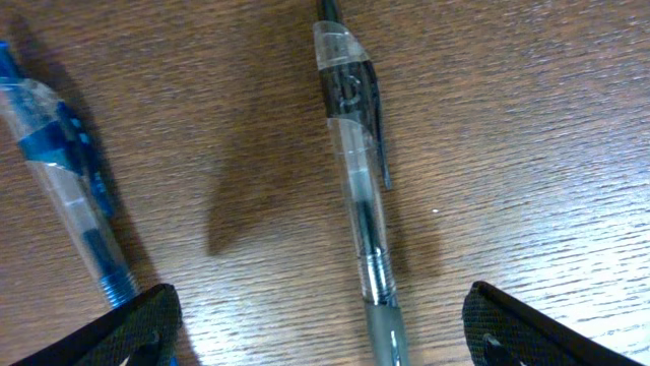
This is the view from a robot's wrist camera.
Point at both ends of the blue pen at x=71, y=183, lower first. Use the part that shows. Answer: x=125, y=302 and x=3, y=41
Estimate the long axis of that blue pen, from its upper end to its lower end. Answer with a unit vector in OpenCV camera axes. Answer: [0.24, 0.94, 0.24]
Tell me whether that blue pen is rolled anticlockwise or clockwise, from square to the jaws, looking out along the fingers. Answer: Anticlockwise.
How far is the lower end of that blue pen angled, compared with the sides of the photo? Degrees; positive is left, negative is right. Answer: -25
